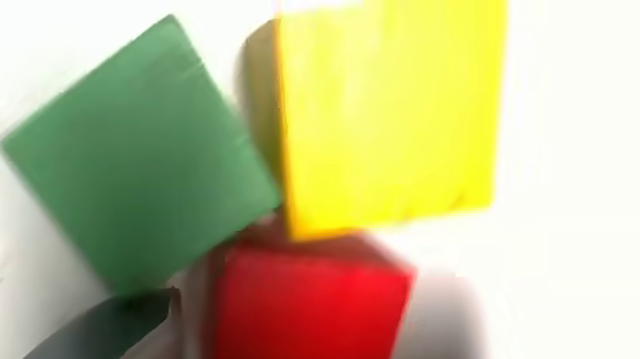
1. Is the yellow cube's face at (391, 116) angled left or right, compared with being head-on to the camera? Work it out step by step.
Normal (right, down, forward): x=0.25, y=0.11, z=-0.96
Result: right
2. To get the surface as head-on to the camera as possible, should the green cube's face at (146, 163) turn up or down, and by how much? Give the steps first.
Normal (right, down, forward): x=0.25, y=0.11, z=-0.96
Result: turn it up by 4 deg
